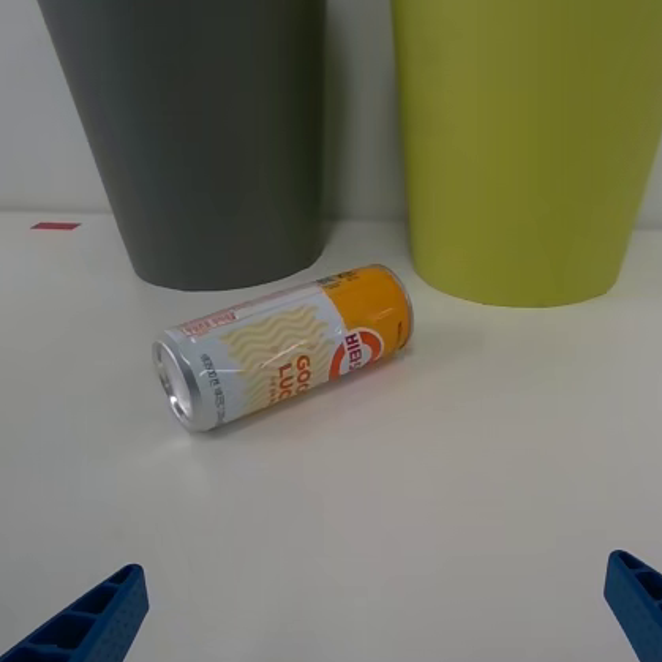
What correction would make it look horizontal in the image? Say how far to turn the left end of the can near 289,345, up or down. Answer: Turn it 21 degrees up.
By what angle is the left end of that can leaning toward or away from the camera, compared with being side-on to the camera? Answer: 22 degrees toward the camera.
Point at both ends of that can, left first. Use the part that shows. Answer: 165,392 and 409,300
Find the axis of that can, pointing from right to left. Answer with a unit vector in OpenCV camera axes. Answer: (-0.85, 0.32, -0.42)
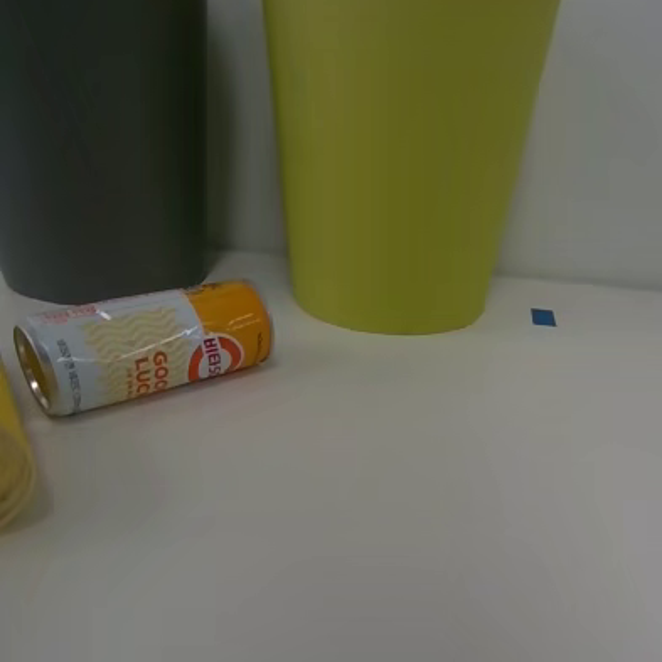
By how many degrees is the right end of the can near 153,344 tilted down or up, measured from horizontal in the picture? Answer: 13 degrees up.
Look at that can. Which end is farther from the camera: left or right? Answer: The right end.
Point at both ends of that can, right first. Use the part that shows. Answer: 270,318 and 24,373
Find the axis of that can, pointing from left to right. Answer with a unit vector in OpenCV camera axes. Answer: (0.81, -0.21, 0.54)
